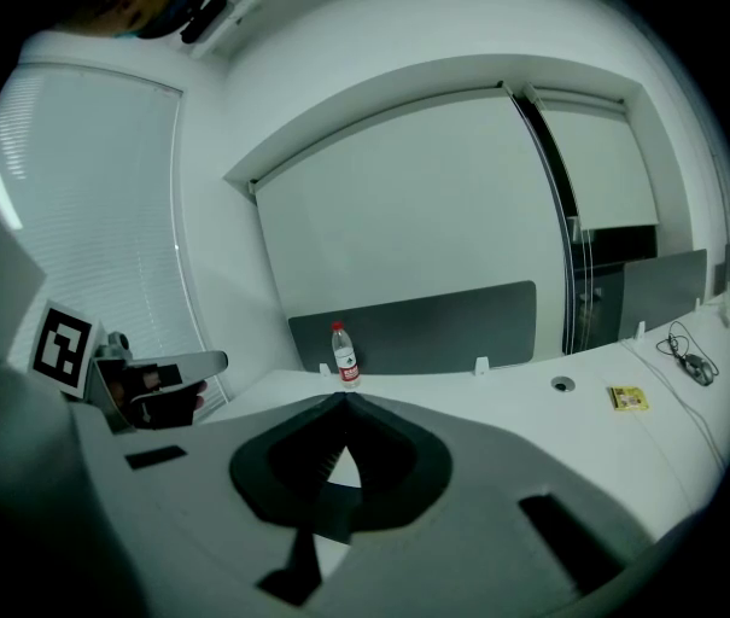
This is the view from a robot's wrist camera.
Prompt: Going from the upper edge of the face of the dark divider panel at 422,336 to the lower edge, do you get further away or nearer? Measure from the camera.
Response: further away

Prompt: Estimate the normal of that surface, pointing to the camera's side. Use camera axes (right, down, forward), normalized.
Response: x=-0.32, y=0.28, z=-0.90

